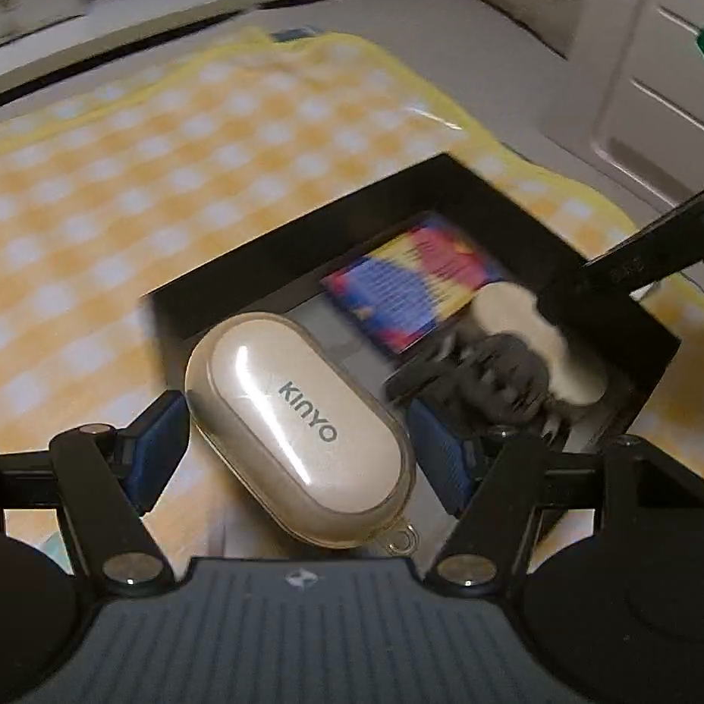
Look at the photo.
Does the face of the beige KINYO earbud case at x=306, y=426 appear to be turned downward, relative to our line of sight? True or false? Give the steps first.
Normal (right, down, forward): (0.15, -0.43, -0.89)
Result: false
